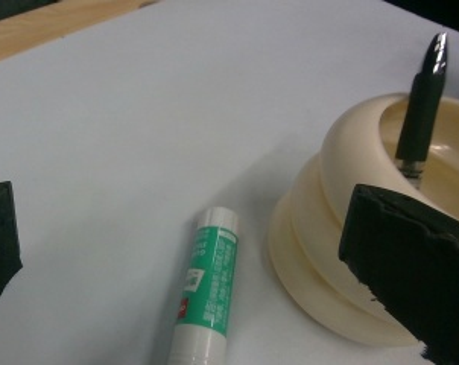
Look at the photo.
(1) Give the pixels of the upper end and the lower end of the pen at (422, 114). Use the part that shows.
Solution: (443, 33) and (404, 186)
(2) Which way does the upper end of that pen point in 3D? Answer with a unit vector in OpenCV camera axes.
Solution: [0.13, -0.98, -0.17]
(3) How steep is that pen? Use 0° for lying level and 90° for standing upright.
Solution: 48°
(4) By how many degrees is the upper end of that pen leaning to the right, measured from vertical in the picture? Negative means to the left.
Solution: 14
